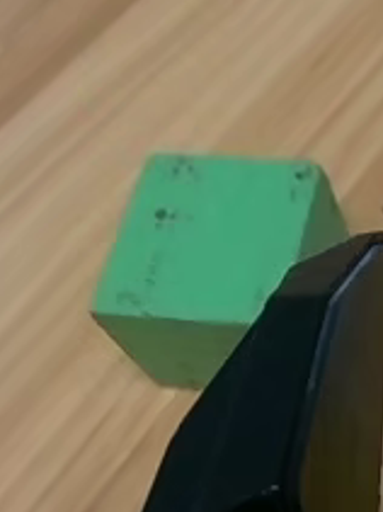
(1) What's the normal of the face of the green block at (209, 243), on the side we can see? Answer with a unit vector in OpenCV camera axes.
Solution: (-0.32, -0.49, -0.81)
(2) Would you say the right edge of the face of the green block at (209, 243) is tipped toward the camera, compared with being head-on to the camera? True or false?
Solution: True.
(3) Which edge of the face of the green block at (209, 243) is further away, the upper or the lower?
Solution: The upper edge.
